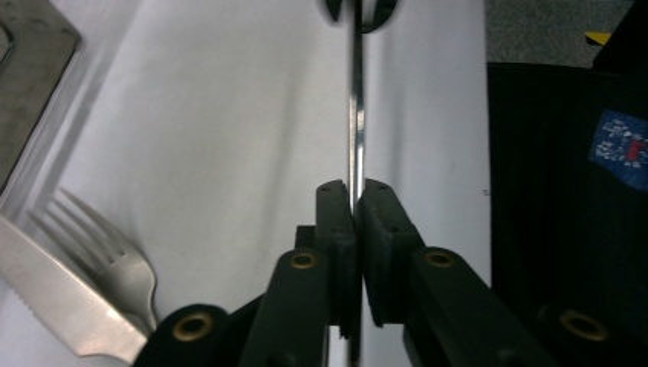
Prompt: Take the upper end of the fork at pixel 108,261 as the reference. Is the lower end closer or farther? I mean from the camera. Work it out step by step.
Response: Ends: lower 162,322; upper 50,194
Axis, upper to lower (right, down, forward): [0.76, 0.58, -0.29]
Result: closer

